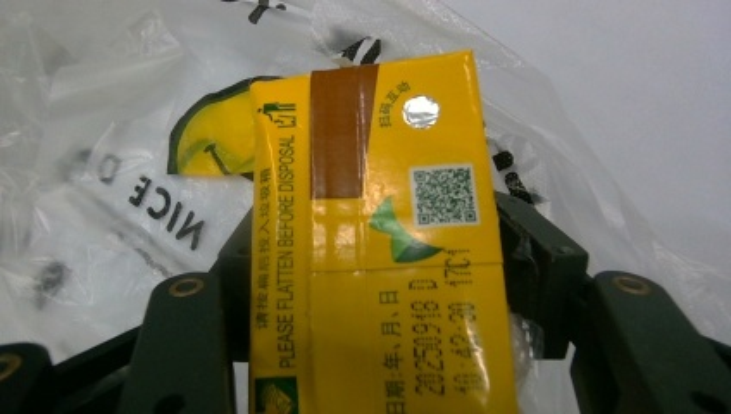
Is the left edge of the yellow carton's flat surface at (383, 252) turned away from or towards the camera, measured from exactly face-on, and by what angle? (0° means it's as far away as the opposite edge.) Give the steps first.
Normal (right, down, forward): (-0.11, -0.20, -0.97)
Result: 3° away from the camera
